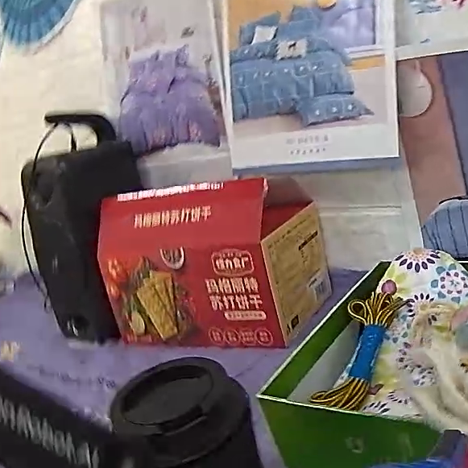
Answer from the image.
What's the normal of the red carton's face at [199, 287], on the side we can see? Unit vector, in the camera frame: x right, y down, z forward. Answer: [-0.52, 0.31, -0.79]
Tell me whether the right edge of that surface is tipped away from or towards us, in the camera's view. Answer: towards us
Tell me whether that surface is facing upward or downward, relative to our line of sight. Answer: downward
